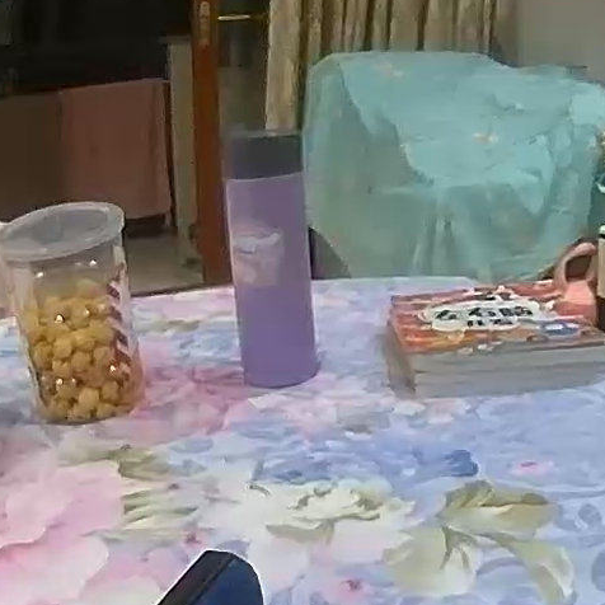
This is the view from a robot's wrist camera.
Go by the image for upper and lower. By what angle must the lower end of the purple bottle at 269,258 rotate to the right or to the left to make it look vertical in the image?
Turn it 5 degrees left.
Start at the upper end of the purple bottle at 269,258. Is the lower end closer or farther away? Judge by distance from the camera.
Farther away.
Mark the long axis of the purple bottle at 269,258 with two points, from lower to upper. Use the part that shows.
284,387 and 260,128
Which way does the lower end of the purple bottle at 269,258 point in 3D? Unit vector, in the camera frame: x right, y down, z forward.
x=0.10, y=0.97, z=0.24
